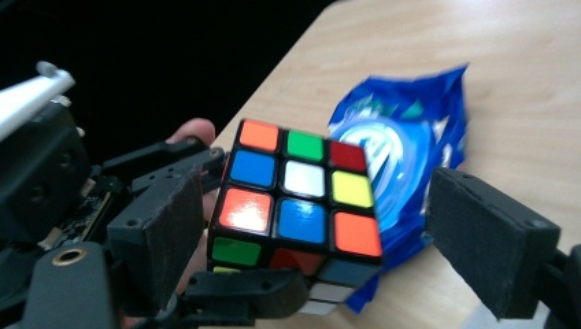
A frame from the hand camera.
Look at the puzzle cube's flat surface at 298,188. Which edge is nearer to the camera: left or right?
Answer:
The left edge
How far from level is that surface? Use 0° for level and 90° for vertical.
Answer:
45 degrees
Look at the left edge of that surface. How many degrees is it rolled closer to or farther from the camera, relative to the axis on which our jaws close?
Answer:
12 degrees closer to the camera
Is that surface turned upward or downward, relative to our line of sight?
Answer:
Upward
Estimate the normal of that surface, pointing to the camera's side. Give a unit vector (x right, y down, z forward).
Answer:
x=0.22, y=-0.66, z=-0.72
